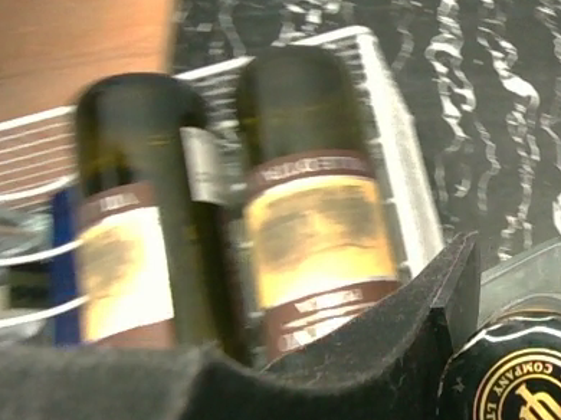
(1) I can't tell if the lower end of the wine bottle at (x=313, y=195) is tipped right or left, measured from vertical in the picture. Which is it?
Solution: right
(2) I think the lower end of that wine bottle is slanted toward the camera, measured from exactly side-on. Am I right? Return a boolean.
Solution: true
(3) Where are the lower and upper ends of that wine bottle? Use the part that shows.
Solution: (x=339, y=344) and (x=287, y=46)
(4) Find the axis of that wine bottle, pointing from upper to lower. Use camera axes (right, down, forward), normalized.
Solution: (0.13, 0.89, -0.44)
